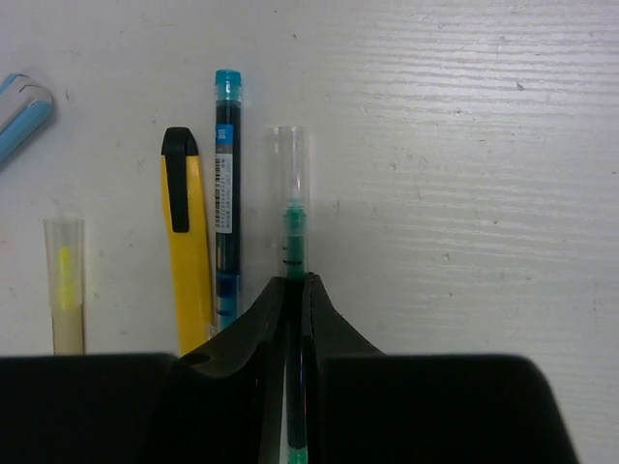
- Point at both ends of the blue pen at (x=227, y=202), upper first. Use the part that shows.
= (x=229, y=70) and (x=227, y=329)
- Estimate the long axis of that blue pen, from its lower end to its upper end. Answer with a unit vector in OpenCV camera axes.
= (0.04, -0.99, -0.16)
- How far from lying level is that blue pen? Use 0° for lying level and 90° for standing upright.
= 0 degrees
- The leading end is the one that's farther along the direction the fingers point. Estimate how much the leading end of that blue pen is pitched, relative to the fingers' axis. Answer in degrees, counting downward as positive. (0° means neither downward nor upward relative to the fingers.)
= -50
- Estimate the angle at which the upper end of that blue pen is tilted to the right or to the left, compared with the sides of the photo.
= 0 degrees
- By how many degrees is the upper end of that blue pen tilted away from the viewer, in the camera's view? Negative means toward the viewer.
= -6
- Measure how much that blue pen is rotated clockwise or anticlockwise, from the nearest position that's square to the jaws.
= 4 degrees clockwise
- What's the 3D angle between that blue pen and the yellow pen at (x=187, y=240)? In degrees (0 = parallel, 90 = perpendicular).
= 5 degrees
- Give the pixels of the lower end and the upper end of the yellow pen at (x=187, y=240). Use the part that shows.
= (x=199, y=351) and (x=175, y=128)
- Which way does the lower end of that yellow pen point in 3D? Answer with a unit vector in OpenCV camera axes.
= (0.03, 0.97, 0.22)
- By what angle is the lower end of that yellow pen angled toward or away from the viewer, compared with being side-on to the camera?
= 14 degrees away
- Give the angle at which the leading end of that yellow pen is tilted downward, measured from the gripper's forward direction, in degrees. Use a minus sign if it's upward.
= -53
